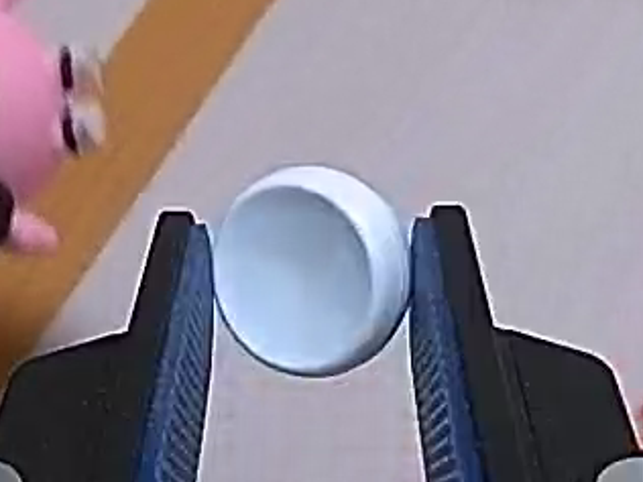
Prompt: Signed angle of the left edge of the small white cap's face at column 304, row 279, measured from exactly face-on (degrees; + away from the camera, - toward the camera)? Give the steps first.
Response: Normal (right, down, forward): (-0.44, 0.03, -0.90)
Result: 27

